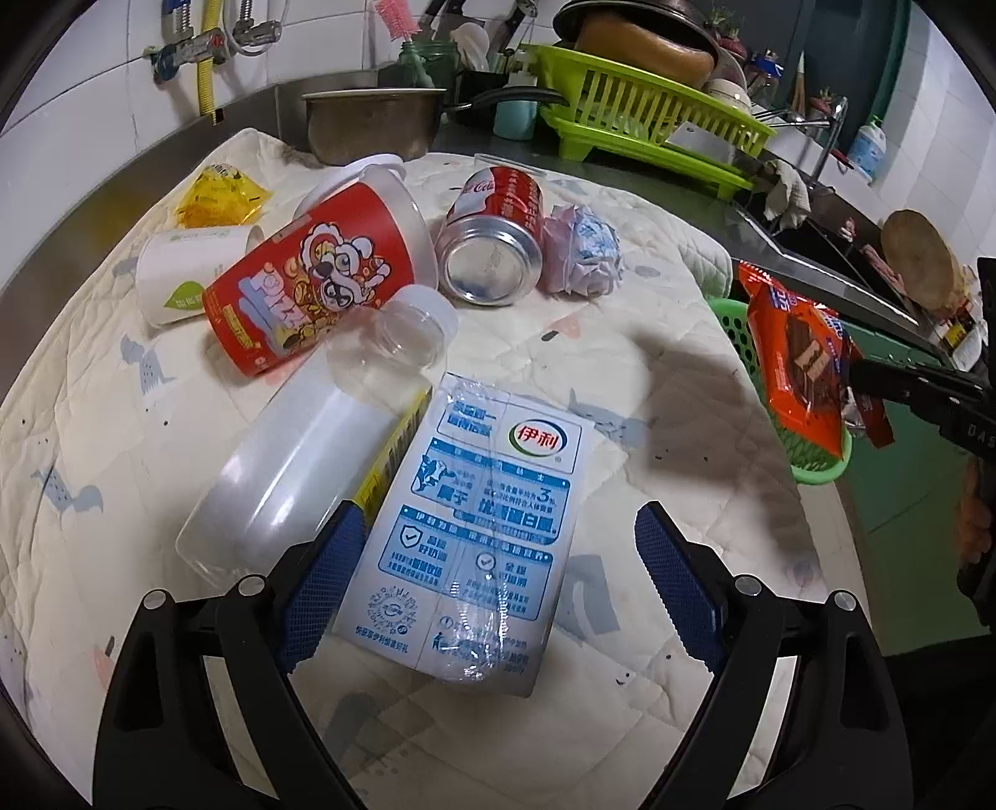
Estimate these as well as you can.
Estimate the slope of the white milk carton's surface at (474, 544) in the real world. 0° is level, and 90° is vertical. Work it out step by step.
Normal (right, down, forward): x=0.15, y=-0.58, z=-0.80
Up: x=0.13, y=-0.58, z=-0.81
Result: 1°

